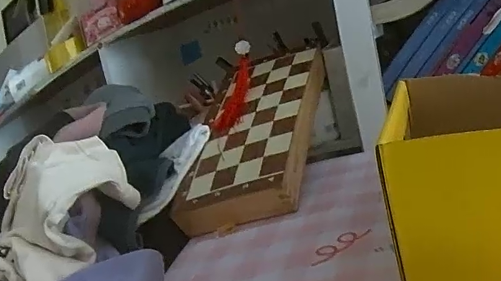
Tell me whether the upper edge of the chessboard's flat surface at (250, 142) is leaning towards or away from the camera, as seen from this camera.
away from the camera

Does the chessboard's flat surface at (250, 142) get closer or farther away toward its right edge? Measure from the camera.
closer

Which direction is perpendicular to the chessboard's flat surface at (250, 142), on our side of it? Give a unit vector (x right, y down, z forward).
(-0.43, -0.71, -0.56)

